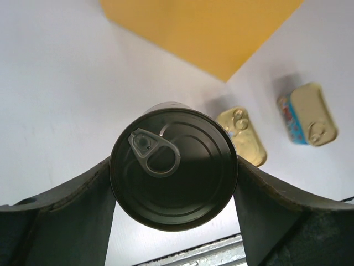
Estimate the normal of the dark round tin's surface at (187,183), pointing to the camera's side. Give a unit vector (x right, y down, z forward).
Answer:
(0.02, 0.11, -0.99)
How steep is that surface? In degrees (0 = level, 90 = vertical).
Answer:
9°
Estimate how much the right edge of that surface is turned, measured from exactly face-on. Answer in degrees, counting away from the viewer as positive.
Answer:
4
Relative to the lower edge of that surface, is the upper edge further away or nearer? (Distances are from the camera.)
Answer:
nearer
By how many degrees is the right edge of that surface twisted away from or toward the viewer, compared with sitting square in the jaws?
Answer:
away by 1°
